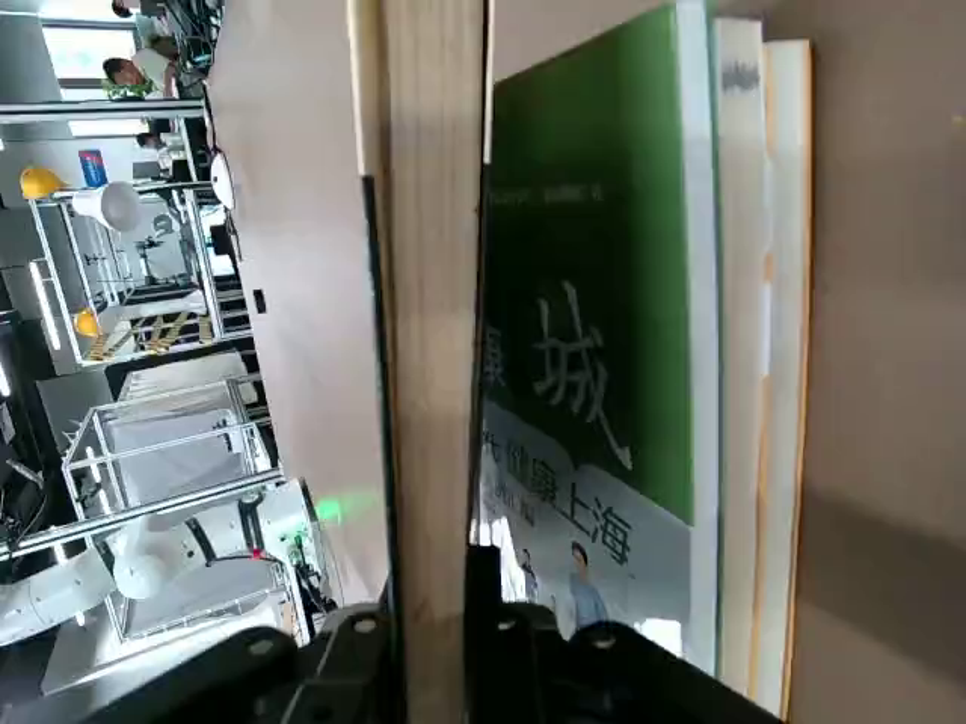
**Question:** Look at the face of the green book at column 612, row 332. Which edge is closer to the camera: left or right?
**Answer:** The right edge.

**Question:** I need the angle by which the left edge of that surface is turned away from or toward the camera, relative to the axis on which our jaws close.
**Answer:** Away from the camera by 63 degrees.

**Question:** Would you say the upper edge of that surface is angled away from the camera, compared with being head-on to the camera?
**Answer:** No.

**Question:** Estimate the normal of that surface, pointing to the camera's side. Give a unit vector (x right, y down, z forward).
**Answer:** [-0.89, 0.22, -0.40]

